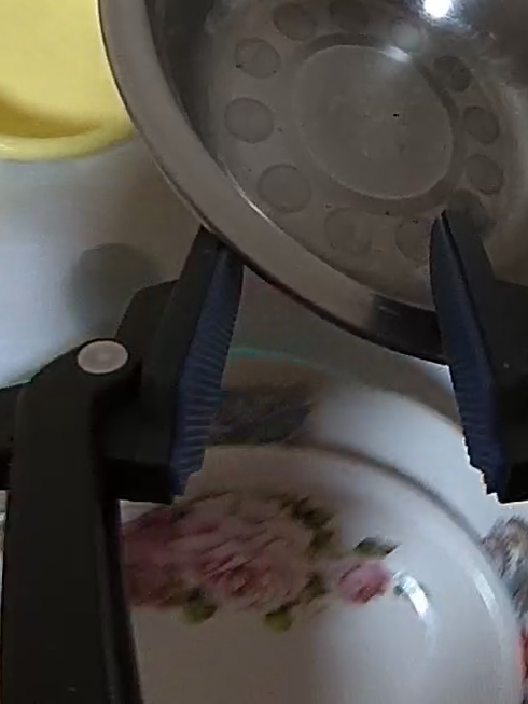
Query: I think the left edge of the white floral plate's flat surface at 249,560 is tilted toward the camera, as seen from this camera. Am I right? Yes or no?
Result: Yes
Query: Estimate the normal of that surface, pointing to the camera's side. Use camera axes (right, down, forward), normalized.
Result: (0.29, -0.07, -0.95)
